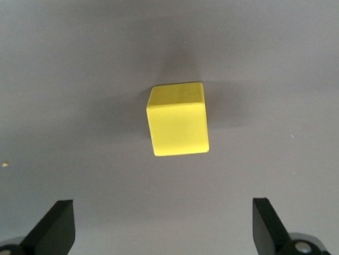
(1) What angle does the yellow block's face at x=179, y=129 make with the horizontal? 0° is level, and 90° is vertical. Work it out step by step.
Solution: Normal (right, down, forward): x=-0.09, y=0.45, z=-0.89
Up: x=-0.06, y=0.47, z=-0.88
Result: 2 degrees
